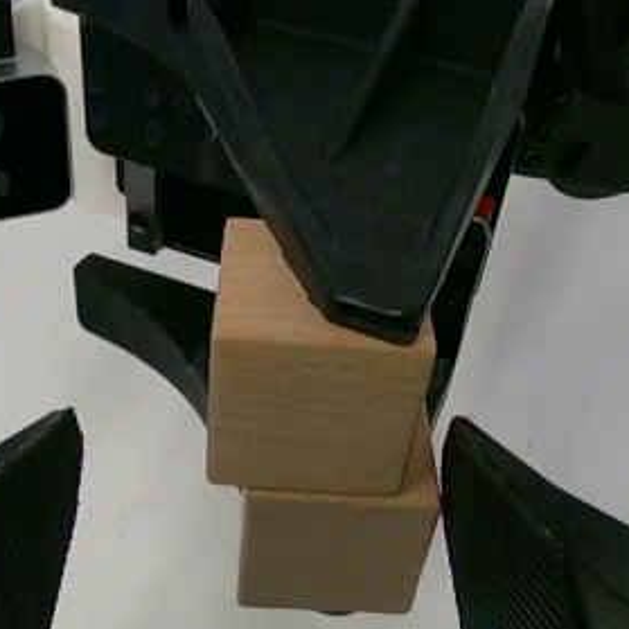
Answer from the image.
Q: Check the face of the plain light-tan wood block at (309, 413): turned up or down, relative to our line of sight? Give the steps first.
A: Normal (right, down, forward): [-0.02, 0.56, -0.83]
Result: Down.
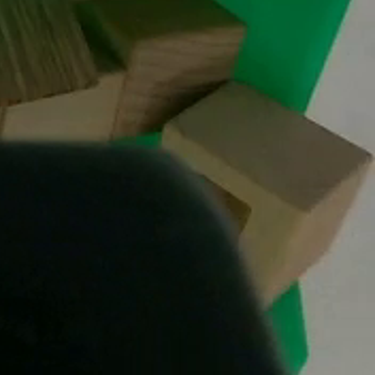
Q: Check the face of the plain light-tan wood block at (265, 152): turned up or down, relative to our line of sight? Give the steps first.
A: Normal (right, down, forward): [0.36, -0.61, -0.70]
Result: Up.
